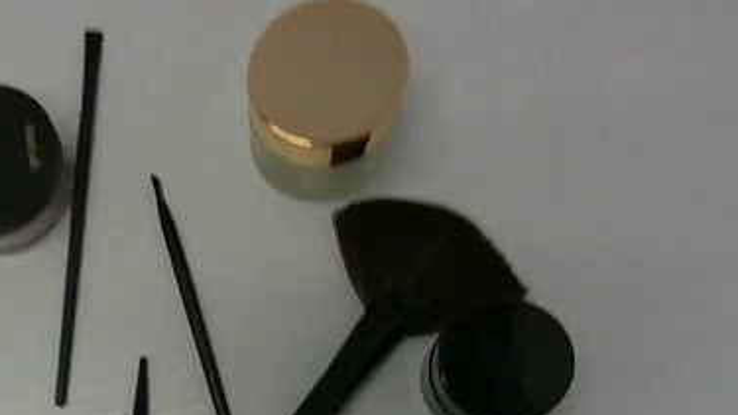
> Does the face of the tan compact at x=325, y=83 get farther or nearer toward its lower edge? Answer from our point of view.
nearer
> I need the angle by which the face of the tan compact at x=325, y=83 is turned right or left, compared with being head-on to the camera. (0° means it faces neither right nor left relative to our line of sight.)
3 degrees right
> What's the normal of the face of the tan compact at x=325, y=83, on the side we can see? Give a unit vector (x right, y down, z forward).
(0.11, -0.33, -0.94)
